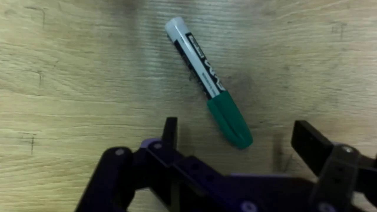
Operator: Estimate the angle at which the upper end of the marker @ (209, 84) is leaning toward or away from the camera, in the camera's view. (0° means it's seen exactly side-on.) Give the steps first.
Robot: Ends: upper (171, 19); lower (246, 147)
Axis, lower to upper (right, down, forward): x=-0.50, y=-0.87, z=0.04
Result: Away by 5°.
